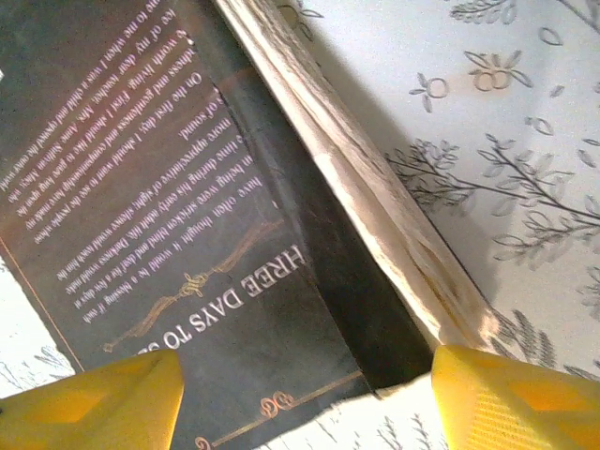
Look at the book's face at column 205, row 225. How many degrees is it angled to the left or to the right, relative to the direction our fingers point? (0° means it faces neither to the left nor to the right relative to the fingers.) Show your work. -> Normal (right, down, forward): (-0.28, 0.14, -0.95)
Fingers: (0.00, -0.42, 0.91)
Result: left by 16 degrees
